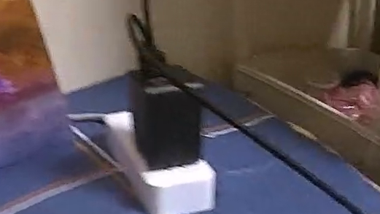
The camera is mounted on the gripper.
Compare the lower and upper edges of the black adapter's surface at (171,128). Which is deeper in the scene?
Lower
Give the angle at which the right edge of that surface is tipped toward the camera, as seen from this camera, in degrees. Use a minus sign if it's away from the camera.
-18
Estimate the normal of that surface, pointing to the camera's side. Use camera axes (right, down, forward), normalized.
x=0.29, y=0.47, z=-0.83
